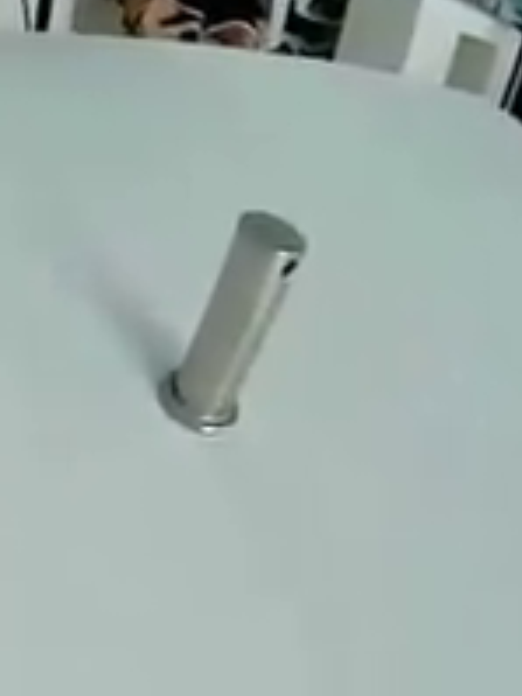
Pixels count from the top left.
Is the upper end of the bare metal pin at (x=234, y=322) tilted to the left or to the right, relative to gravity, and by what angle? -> right by 1°
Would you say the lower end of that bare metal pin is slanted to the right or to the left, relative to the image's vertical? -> left
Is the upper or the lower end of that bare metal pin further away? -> lower
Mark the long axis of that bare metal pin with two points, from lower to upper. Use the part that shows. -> (x=185, y=426) and (x=277, y=216)
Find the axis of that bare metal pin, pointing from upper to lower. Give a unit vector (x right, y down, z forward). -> [-0.40, 0.75, 0.53]
